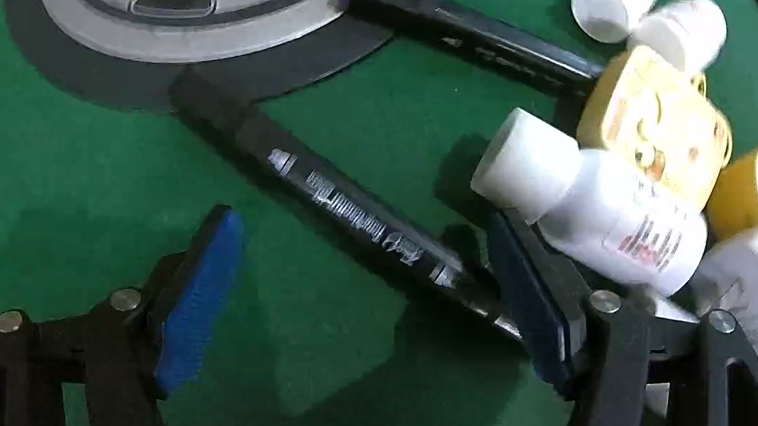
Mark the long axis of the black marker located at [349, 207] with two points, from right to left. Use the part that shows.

[529, 324] and [178, 76]

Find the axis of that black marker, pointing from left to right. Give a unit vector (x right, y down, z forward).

[0.82, 0.57, -0.07]

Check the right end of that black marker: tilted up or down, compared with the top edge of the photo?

Down.

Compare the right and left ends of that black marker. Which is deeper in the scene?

Left.

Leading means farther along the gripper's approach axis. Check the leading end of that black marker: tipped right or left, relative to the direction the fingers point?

Left.

